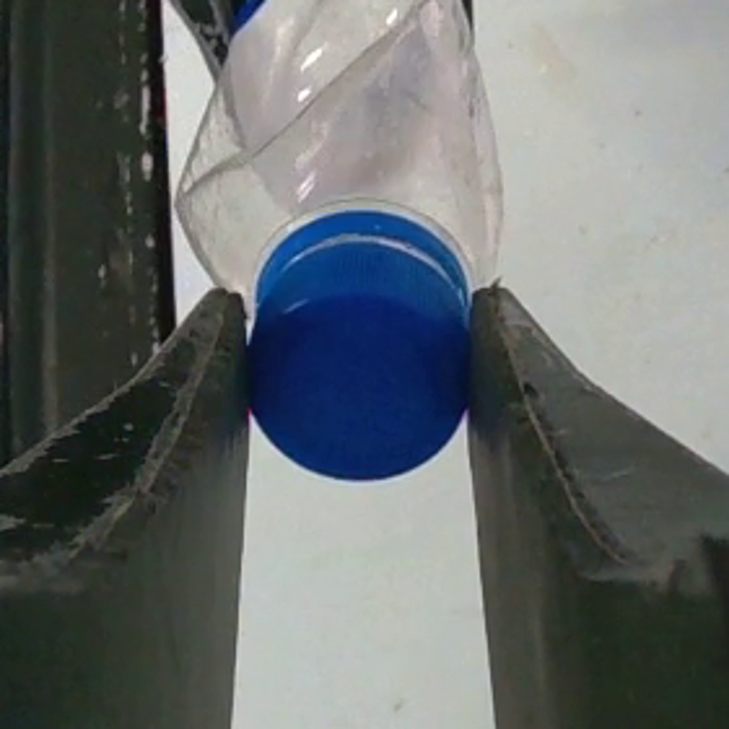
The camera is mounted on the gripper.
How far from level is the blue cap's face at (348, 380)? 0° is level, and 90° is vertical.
27°
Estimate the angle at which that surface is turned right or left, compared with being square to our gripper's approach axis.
left by 2°
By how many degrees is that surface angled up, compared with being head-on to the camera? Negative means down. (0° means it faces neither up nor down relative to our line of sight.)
-22
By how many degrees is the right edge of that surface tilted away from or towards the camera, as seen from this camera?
towards by 3°
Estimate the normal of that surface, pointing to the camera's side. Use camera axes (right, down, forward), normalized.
(-0.04, 0.35, -0.93)
